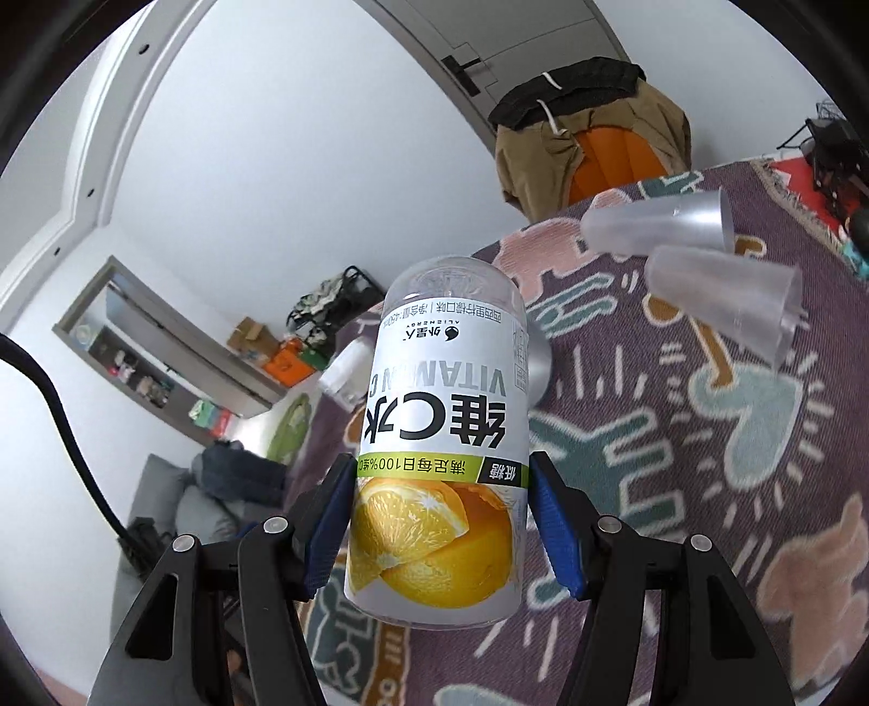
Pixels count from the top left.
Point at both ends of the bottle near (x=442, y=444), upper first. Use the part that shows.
(x=451, y=256) and (x=431, y=629)
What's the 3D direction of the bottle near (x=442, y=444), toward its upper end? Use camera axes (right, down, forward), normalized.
[0.06, -0.90, 0.43]
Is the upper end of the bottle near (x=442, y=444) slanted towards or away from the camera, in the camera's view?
Away.
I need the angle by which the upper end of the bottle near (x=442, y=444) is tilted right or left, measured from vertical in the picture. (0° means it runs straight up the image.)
Right by 3 degrees.
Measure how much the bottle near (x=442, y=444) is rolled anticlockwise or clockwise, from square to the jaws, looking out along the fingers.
Clockwise by 4 degrees.
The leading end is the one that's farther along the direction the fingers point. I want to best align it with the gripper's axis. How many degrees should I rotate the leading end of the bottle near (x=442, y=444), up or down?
Turn it down by 53 degrees.
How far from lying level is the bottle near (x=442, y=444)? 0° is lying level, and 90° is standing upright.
13 degrees.
